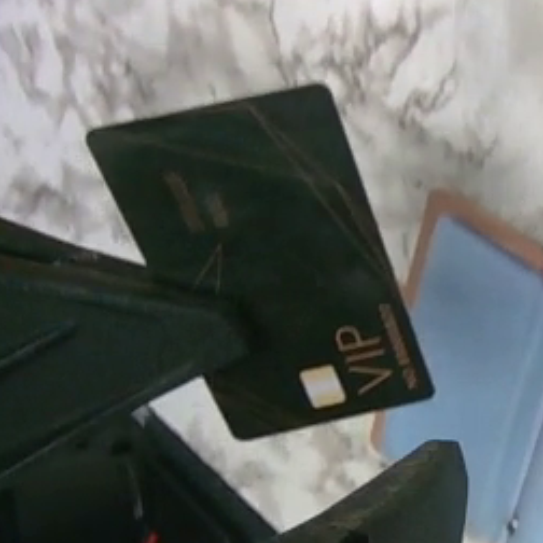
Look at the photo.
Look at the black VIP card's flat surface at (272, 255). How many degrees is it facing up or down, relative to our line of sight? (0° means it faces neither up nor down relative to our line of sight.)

23° down

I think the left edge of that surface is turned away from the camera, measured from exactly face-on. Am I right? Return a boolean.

true

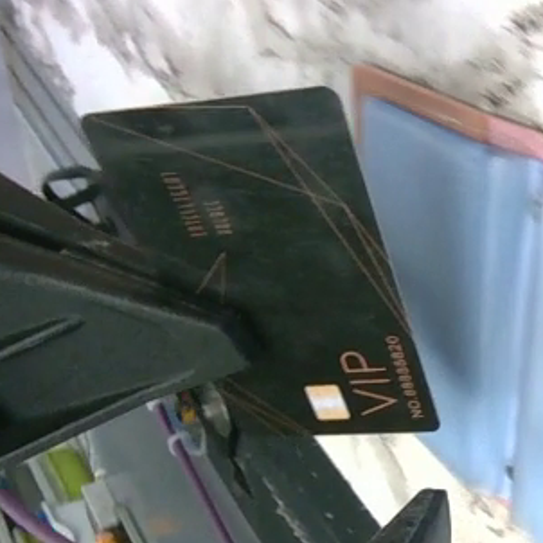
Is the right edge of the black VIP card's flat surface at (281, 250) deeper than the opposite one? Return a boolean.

false

